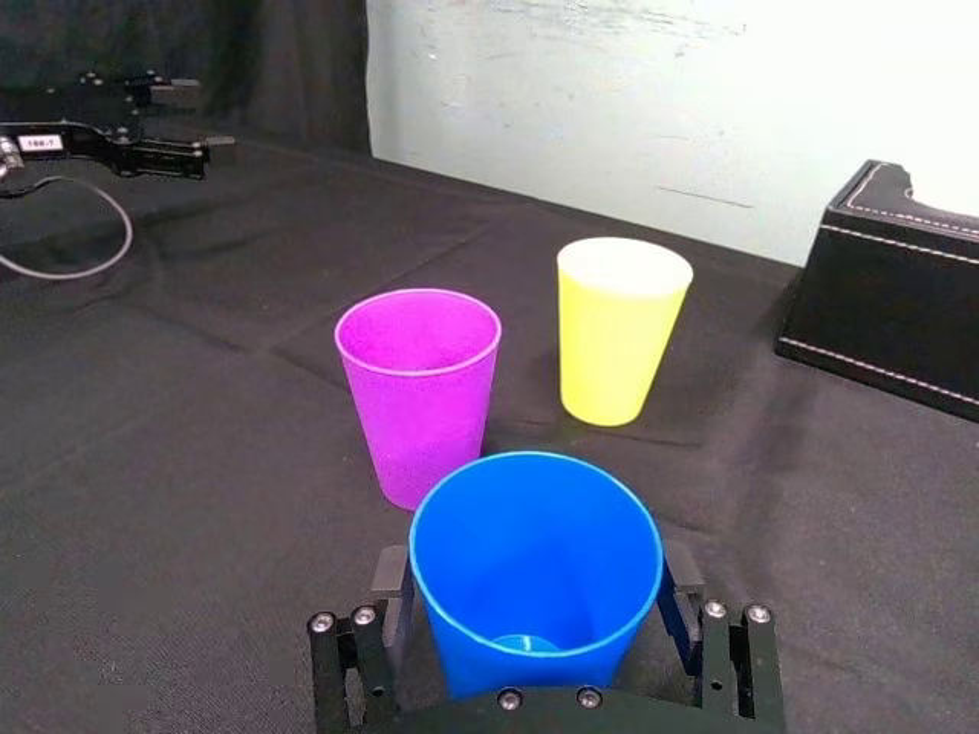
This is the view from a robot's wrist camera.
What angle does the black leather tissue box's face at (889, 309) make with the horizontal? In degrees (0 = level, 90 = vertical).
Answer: 89 degrees.
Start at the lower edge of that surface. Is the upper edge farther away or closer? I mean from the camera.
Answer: Closer.
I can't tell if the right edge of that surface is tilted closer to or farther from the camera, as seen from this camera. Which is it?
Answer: Closer.
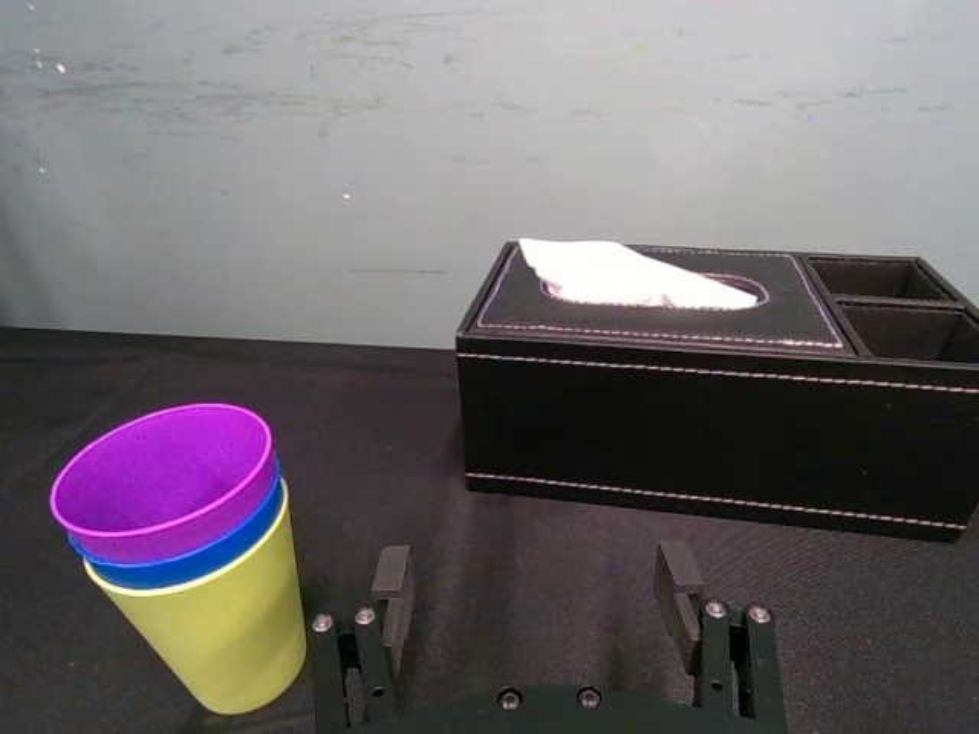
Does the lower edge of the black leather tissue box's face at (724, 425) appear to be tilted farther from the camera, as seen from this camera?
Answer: Yes.
